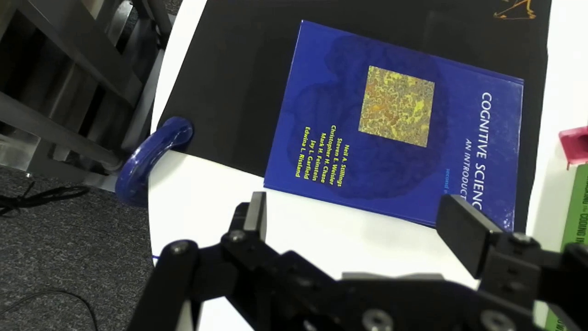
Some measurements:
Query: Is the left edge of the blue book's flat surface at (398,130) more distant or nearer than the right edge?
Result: Nearer
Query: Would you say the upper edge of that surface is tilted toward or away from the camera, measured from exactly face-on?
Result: Away
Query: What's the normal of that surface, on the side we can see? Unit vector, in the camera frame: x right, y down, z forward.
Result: [0.13, -0.18, -0.98]
